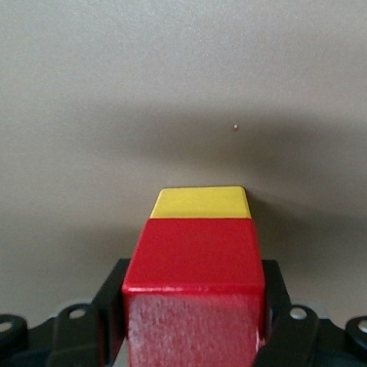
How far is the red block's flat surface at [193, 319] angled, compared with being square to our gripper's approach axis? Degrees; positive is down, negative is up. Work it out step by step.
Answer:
Normal (right, down, forward): (-0.09, 0.30, -0.95)
Fingers: (0.10, -0.21, 0.97)
Result: 6
